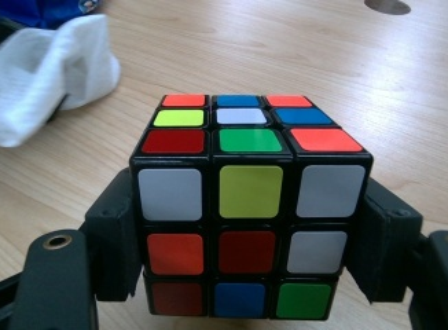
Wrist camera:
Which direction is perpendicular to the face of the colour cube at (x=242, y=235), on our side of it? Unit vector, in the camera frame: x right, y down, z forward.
[0.03, 0.39, -0.92]

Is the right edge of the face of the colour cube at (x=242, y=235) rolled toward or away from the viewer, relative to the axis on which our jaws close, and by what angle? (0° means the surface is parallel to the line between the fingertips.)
0°

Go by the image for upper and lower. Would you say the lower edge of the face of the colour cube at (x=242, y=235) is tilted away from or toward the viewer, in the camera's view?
away

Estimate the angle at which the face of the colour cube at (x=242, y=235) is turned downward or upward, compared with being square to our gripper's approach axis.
5° down

